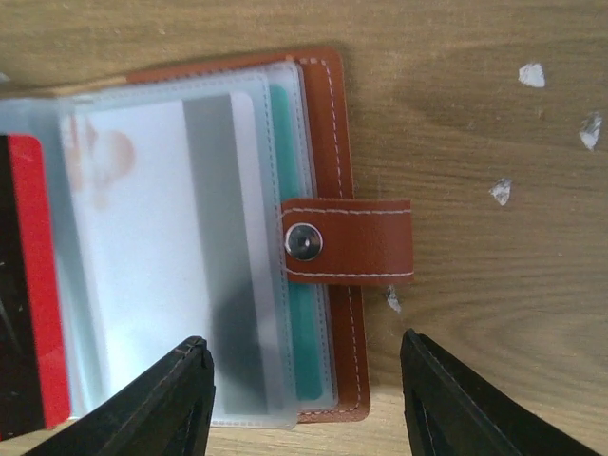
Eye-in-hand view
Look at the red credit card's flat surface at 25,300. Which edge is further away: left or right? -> right
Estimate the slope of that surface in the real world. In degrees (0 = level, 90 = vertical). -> 52 degrees
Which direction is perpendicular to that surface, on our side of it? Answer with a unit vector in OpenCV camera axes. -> [0.73, 0.06, -0.68]
